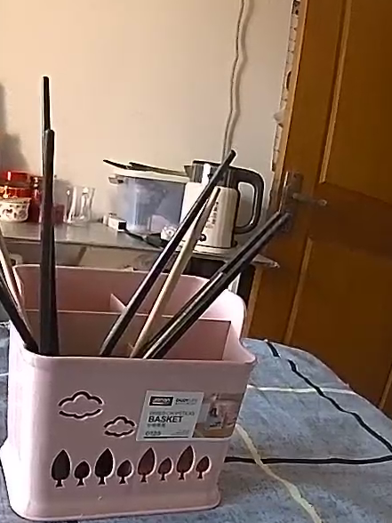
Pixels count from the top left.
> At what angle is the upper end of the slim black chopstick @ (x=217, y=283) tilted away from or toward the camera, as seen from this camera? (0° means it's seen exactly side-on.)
away by 3 degrees
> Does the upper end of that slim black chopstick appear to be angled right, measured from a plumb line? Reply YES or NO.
YES
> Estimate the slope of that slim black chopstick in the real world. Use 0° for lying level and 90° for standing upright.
56 degrees
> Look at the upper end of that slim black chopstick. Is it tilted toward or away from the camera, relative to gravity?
away
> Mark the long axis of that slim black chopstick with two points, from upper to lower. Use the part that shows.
(x=288, y=208) and (x=146, y=359)
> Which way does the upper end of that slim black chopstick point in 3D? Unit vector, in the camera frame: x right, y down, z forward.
x=0.68, y=-0.73, z=0.05
